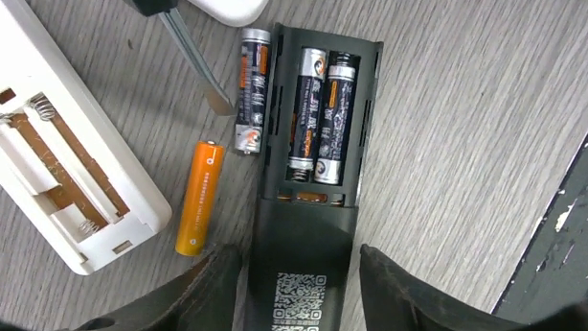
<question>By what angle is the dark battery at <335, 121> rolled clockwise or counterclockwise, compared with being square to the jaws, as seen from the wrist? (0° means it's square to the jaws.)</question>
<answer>CW by 10 degrees</answer>
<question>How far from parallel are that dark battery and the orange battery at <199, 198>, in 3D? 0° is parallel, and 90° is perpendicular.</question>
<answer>6 degrees</answer>
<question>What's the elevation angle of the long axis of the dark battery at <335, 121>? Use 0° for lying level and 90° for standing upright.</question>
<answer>2 degrees</answer>
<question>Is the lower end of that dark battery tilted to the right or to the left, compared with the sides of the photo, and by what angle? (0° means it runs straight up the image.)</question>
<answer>Left by 9 degrees</answer>
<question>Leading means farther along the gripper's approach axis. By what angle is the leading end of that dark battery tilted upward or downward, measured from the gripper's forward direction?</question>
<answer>Up by 49 degrees</answer>
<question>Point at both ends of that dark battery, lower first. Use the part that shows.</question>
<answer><326, 183> and <345, 53></answer>
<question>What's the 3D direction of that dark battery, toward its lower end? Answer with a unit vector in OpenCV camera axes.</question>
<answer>[-0.14, 0.99, 0.06]</answer>
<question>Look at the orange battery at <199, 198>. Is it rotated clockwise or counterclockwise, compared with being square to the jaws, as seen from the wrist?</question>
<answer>CW</answer>
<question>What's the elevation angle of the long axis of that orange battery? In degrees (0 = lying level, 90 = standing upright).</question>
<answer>1 degree</answer>
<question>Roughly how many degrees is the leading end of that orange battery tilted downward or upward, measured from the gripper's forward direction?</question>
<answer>Up by 51 degrees</answer>
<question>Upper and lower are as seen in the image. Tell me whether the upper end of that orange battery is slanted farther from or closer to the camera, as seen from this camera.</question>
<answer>Closer</answer>
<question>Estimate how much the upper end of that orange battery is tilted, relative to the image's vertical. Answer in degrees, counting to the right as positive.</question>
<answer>11</answer>
